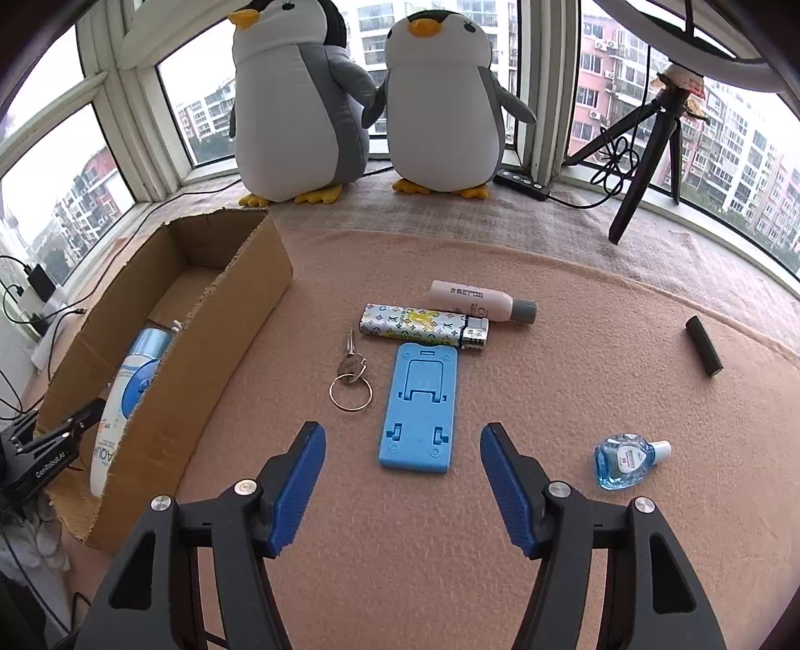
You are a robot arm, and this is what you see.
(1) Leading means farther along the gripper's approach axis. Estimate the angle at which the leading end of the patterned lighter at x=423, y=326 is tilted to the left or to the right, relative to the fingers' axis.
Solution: To the left by 75 deg
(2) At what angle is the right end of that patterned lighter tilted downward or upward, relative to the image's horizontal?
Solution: Downward by 9 deg
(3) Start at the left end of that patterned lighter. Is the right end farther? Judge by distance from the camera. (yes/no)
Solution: No
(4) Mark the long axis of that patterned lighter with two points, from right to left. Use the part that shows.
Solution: x=487, y=336 and x=360, y=316
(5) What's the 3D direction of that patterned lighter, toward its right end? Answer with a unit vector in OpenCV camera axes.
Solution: (0.96, 0.15, -0.24)
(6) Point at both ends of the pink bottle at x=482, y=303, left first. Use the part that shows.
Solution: x=427, y=291 and x=536, y=317
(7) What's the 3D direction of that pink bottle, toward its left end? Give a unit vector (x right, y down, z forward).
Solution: (-0.96, -0.21, 0.16)
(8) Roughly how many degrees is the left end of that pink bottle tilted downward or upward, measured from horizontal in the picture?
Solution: Upward by 13 deg
